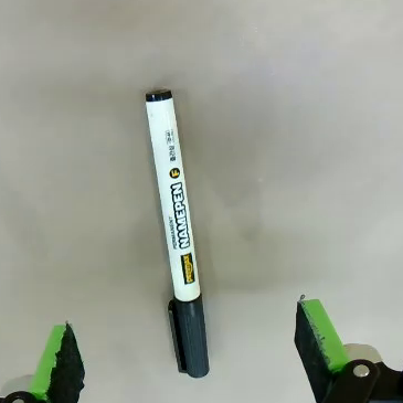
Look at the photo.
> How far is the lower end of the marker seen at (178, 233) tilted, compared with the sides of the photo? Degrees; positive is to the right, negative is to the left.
6
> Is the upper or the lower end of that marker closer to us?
Upper
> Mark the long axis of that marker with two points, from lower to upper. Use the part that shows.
(193, 377) and (161, 89)
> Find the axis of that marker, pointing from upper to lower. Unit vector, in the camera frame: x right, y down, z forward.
[0.08, 0.93, 0.37]
